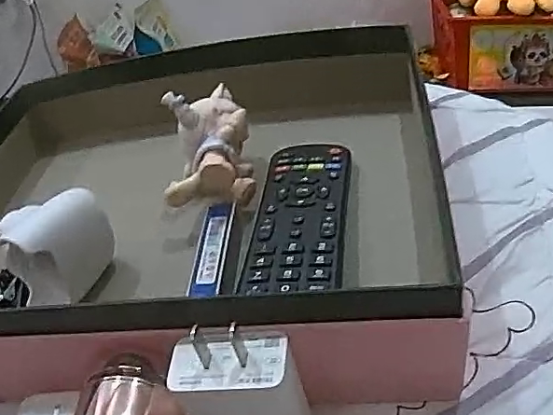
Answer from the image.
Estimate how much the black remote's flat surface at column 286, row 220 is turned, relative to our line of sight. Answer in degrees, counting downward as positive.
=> -55
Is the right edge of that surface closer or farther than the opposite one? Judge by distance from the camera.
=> Closer
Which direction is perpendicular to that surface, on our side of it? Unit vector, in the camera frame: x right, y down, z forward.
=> [-0.15, -0.82, -0.55]
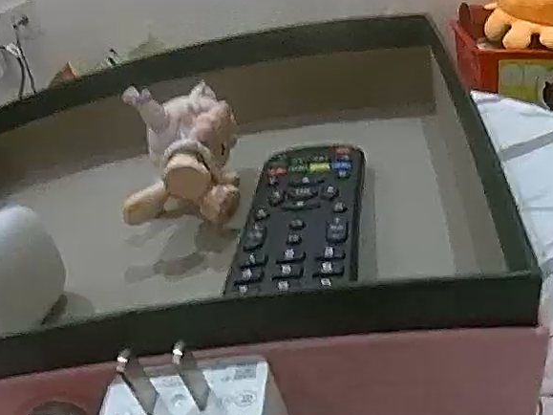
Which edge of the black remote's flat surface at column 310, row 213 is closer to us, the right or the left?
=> Right
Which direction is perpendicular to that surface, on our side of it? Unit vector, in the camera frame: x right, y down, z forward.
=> [-0.19, -0.86, -0.47]
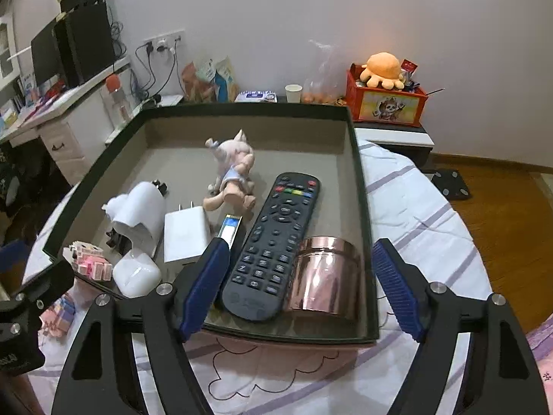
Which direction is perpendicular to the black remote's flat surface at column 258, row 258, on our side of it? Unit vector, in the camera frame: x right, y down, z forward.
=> [-0.04, -0.65, -0.76]
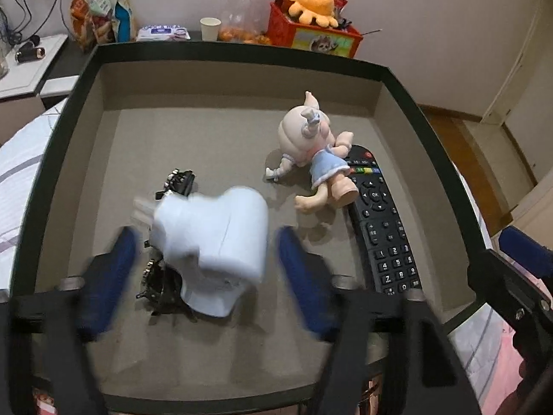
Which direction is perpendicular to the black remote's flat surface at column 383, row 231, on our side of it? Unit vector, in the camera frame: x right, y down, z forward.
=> [0.26, -0.50, -0.82]
